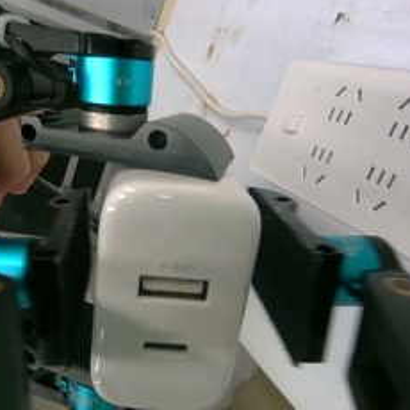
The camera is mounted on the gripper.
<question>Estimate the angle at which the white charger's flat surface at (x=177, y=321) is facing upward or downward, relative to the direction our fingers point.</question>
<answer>Down by 3 deg.</answer>
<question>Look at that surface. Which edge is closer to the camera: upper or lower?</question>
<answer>Upper.</answer>
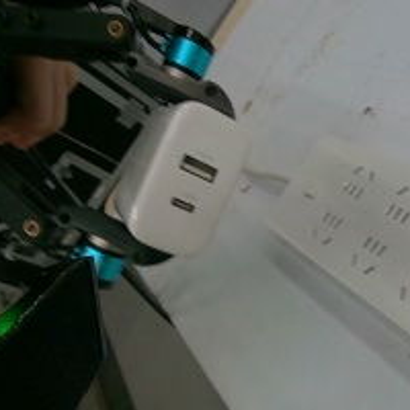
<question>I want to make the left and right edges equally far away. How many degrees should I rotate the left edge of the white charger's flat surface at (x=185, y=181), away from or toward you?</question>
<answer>Turn it away from me by 9 deg.</answer>
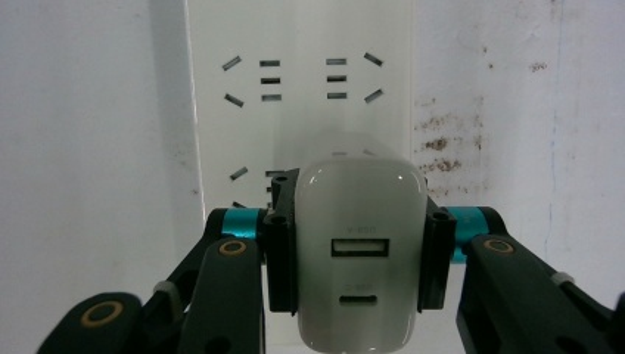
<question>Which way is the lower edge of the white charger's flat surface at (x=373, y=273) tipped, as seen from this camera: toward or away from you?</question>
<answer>Away.</answer>
